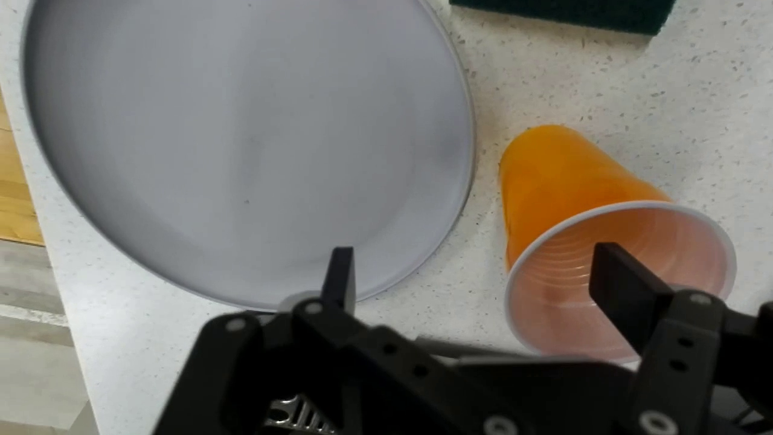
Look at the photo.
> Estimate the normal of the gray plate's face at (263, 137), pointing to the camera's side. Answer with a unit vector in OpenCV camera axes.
[-0.02, 0.53, -0.85]
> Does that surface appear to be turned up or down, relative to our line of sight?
down
